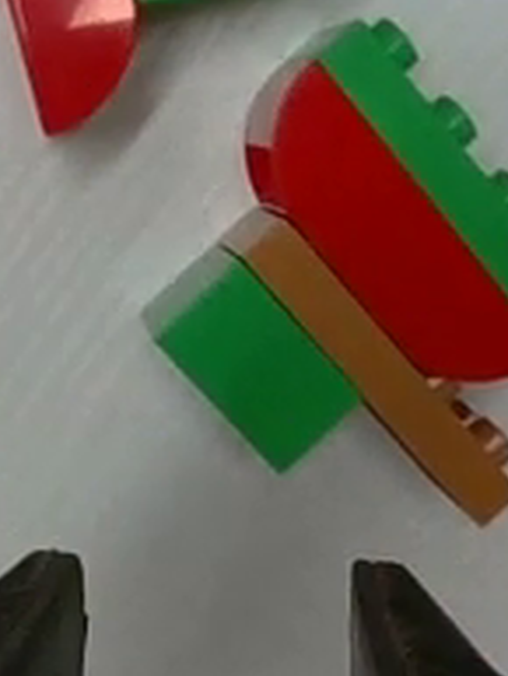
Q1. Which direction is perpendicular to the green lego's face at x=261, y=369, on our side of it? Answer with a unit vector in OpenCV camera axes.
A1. x=0.13, y=0.16, z=-0.98

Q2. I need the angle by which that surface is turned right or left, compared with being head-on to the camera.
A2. 8° right

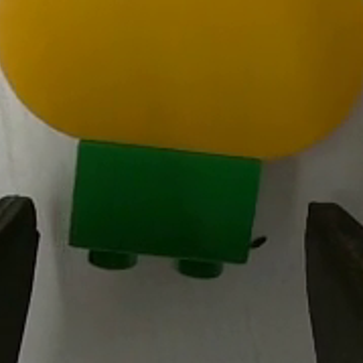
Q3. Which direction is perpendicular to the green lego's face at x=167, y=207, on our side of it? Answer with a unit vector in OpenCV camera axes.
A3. x=0.01, y=0.28, z=-0.96

